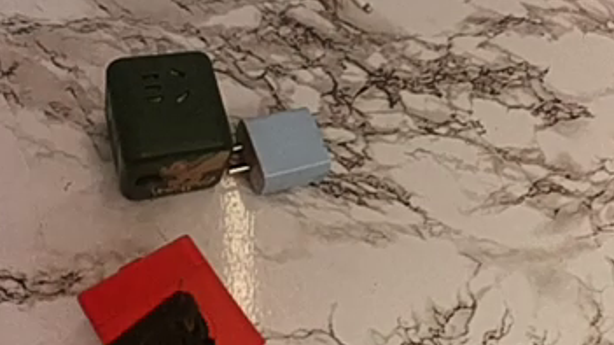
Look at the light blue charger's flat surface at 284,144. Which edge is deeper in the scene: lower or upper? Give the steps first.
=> Normal (right, down, forward): (0.29, -0.38, -0.88)
Result: the upper edge
